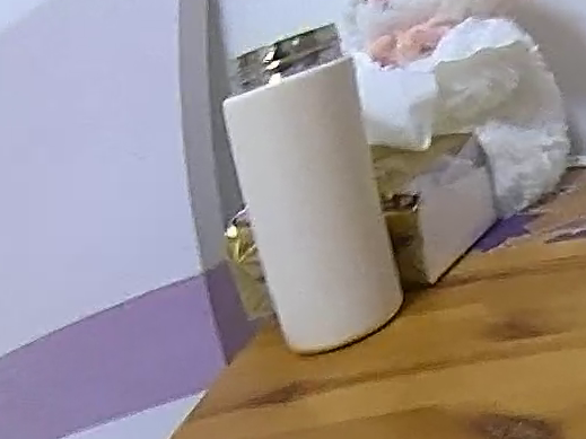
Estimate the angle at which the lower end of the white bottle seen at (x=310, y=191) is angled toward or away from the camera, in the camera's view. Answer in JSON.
{"direction": "away", "degrees": 13}
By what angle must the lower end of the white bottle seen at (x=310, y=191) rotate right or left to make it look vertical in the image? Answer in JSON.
{"turn": "left", "degrees": 12}
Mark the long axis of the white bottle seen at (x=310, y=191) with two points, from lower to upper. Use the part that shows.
(x=349, y=344) and (x=284, y=38)
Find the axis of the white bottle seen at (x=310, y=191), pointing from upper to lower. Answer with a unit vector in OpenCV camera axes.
x=0.29, y=0.93, z=0.23
